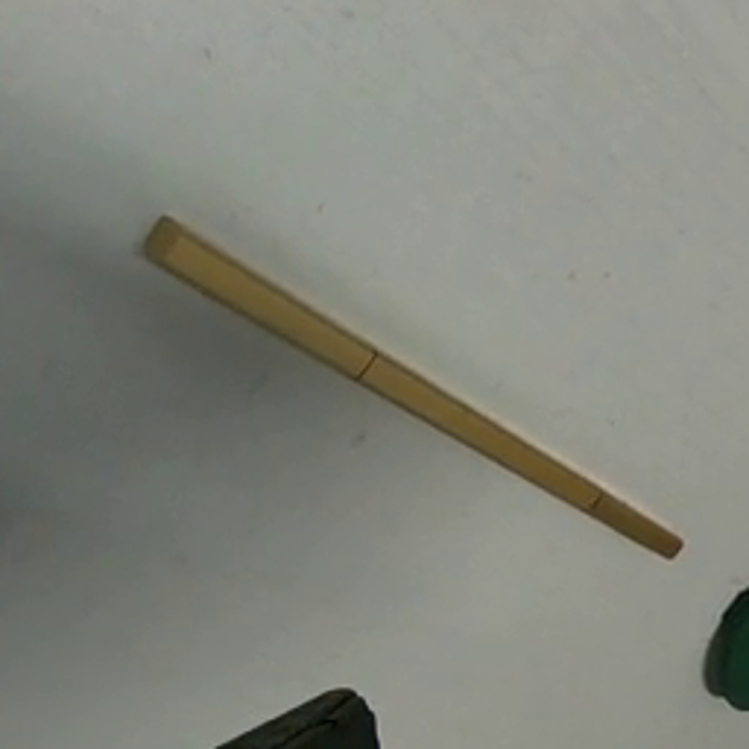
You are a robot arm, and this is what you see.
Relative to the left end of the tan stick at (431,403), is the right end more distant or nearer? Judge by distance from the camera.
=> more distant
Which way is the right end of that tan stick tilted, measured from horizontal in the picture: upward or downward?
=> down
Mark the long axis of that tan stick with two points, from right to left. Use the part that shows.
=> (678,551) and (148,234)
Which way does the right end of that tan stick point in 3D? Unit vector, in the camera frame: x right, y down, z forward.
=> (0.65, 0.39, 0.65)
